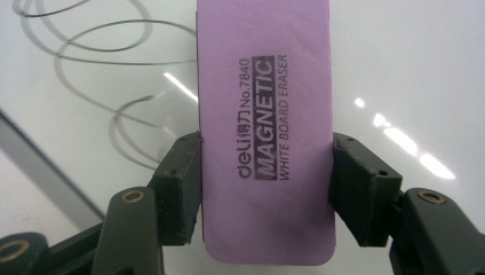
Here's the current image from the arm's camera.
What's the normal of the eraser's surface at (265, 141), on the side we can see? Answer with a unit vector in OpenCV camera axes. [-0.04, 0.05, -1.00]
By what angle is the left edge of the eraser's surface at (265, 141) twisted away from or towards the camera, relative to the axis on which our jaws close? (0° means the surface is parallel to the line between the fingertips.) Away by 3 deg.
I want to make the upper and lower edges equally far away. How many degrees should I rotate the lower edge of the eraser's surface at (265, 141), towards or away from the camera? Turn it towards the camera by 4 deg.
